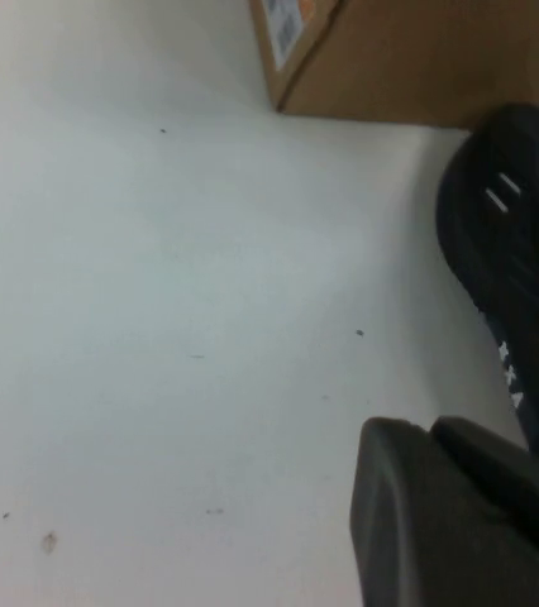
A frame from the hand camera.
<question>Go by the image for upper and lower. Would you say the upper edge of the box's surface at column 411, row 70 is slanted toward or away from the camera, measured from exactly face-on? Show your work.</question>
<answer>Normal (right, down, forward): x=0.11, y=0.93, z=-0.35
Result: toward</answer>
